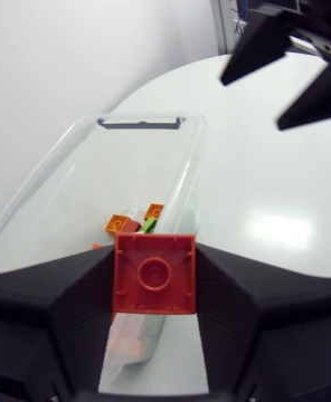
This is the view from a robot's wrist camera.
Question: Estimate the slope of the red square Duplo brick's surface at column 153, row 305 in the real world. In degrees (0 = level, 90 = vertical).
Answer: 27°

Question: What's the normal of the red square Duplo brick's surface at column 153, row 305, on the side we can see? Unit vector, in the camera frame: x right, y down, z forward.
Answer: (0.03, -0.27, -0.96)

